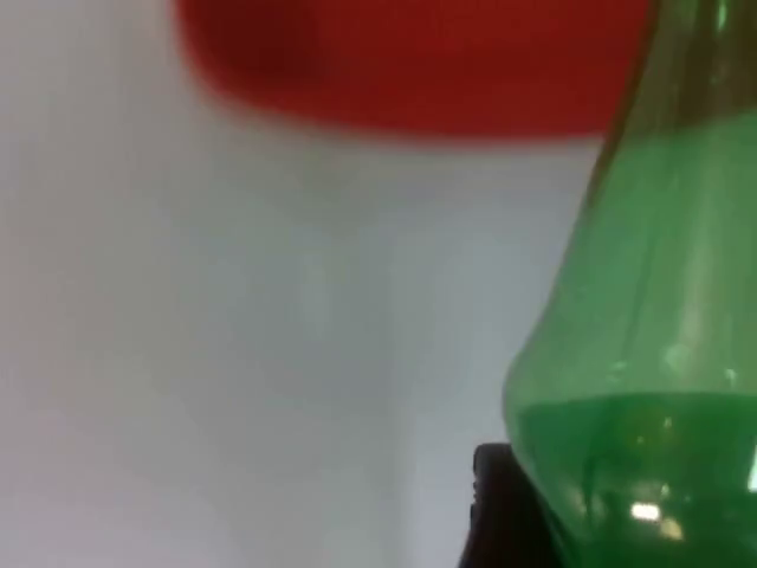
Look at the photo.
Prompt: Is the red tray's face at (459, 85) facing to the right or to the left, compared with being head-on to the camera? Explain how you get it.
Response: Normal (right, down, forward): x=0.17, y=-0.36, z=-0.92
Result: right

